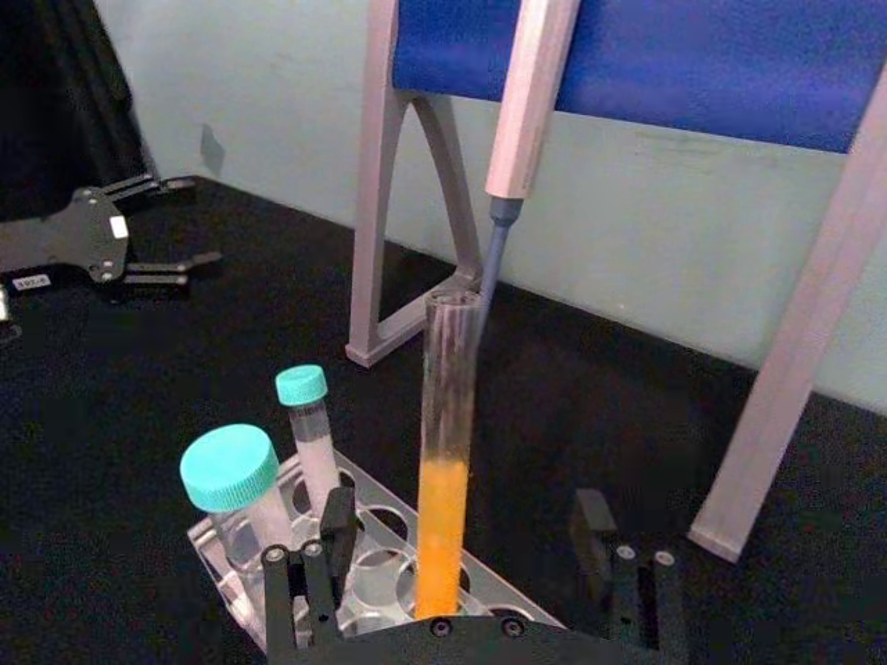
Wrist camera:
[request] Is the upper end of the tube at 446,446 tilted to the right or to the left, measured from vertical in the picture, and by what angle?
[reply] 4° to the right
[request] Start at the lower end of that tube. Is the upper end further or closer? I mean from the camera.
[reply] Closer
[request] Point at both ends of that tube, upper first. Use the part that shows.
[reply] 456,290 and 435,619
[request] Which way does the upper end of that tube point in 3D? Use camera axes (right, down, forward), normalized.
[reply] [0.05, -0.93, -0.37]
